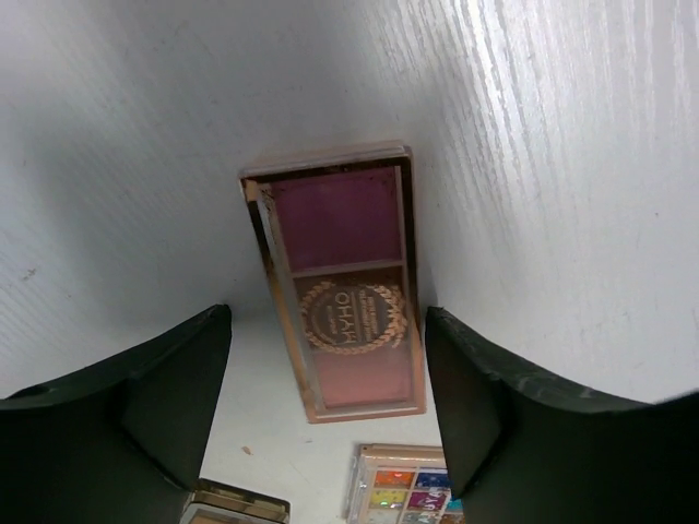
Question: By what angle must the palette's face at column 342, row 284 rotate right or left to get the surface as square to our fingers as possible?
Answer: Turn it left by 1 deg.

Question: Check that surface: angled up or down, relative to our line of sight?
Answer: Down.

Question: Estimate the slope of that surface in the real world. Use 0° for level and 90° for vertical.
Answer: 1 deg.

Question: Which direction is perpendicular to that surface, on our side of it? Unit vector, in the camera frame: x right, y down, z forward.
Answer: x=0.02, y=0.52, z=-0.85

